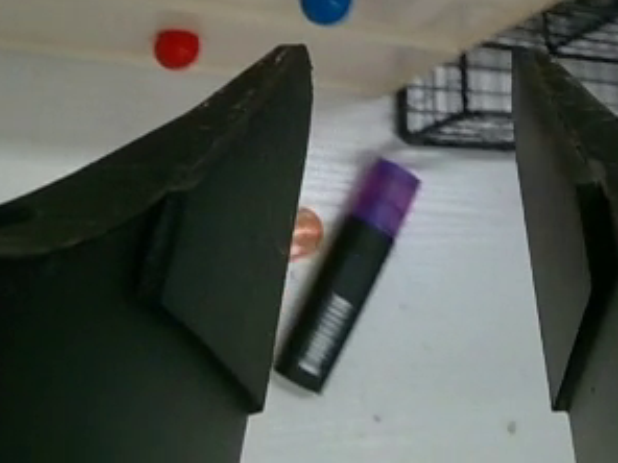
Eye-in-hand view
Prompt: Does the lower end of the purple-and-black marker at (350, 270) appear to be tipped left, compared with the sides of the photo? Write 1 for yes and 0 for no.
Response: 1

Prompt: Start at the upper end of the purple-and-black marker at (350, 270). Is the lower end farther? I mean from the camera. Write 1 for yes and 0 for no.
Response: 0

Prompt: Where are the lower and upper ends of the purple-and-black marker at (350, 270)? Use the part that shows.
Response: (294, 381) and (402, 167)

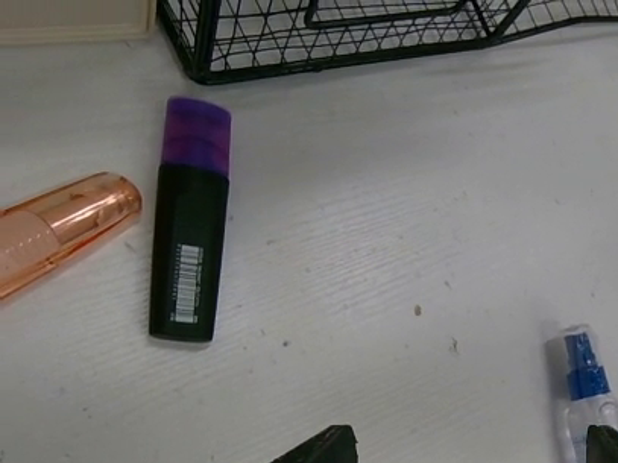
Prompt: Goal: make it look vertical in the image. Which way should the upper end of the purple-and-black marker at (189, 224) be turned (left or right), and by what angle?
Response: Turn it 5 deg left.

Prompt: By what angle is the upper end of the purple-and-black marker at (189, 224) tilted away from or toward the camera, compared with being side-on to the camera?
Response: 21 deg away.

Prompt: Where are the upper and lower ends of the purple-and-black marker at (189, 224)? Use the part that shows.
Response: (201, 101) and (179, 340)

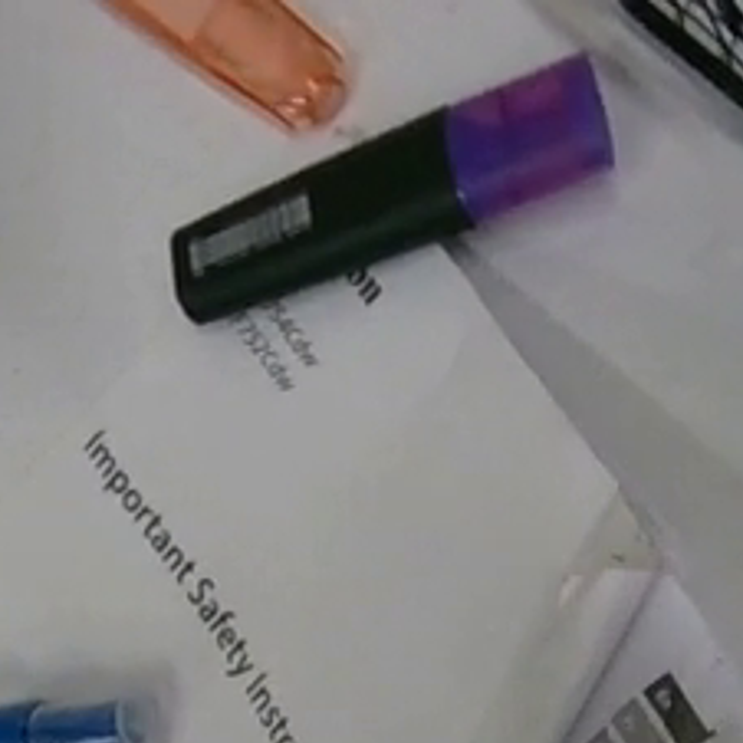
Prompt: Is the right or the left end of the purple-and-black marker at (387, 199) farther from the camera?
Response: Left.

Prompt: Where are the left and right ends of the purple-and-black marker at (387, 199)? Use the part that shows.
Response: (173, 287) and (605, 111)

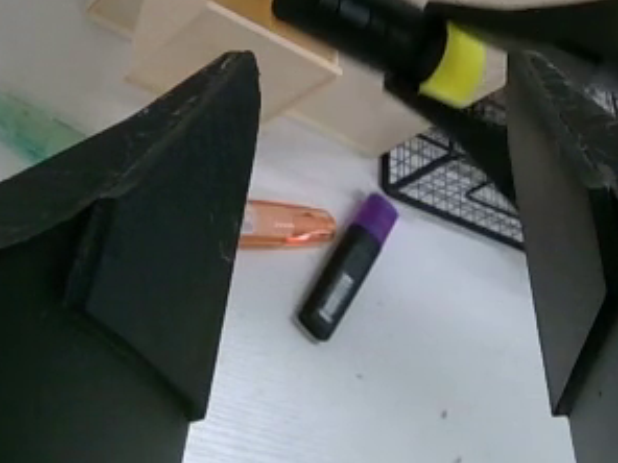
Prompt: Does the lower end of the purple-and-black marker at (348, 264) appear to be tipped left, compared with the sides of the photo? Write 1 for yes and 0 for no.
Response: 1

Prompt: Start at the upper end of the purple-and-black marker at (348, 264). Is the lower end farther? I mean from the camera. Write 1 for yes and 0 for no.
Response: 0

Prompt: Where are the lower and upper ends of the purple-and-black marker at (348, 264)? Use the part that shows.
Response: (307, 333) and (386, 199)

